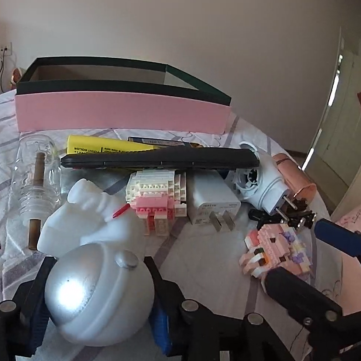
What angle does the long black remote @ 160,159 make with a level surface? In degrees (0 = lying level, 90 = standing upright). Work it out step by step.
Ends: left 60,164; right 258,159
Axis, right to left (right, down, forward): (-1.00, 0.02, -0.10)
Up: (0.28, -0.78, -0.55)
Result: 14°.

